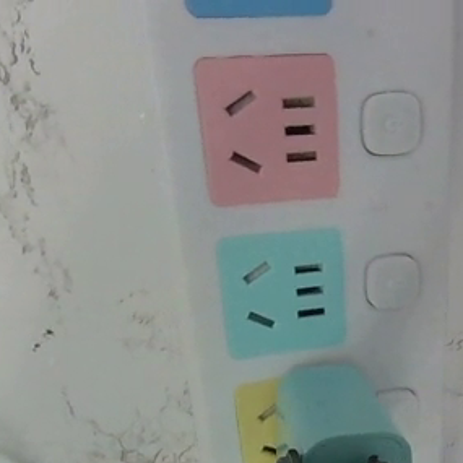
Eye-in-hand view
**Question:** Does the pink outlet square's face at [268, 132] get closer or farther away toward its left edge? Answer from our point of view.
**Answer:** Closer

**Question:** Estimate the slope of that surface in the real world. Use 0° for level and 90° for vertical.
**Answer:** 2 degrees

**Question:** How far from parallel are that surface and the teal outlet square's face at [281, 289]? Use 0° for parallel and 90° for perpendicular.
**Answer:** 1 degree

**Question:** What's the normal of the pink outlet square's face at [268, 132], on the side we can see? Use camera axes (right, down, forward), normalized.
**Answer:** [0.12, 0.19, -0.98]

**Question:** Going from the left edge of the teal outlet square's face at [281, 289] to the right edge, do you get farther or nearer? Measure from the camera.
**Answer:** Farther

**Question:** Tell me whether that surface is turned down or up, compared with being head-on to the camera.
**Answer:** Down

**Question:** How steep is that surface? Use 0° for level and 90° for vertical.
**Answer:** 1 degree

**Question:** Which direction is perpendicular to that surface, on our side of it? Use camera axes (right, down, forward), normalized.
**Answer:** [0.11, 0.17, -0.98]

